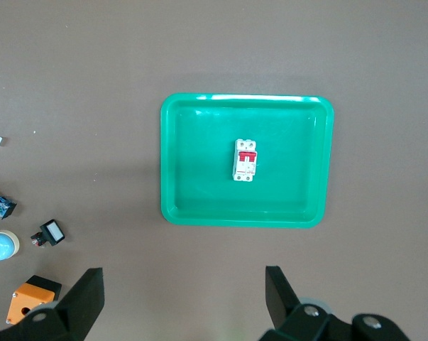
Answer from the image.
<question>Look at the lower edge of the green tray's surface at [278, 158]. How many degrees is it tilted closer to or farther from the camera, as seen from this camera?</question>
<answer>Farther by 8°</answer>
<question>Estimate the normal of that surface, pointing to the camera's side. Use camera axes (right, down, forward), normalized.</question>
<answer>[0.00, 0.17, -0.99]</answer>
